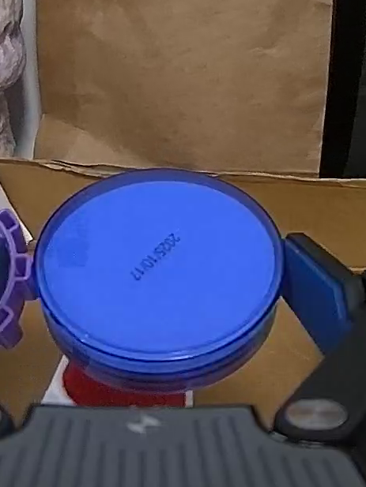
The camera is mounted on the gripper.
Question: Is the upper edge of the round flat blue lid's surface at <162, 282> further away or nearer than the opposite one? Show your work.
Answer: Normal (right, down, forward): (-0.02, -0.63, -0.78)
Result: further away

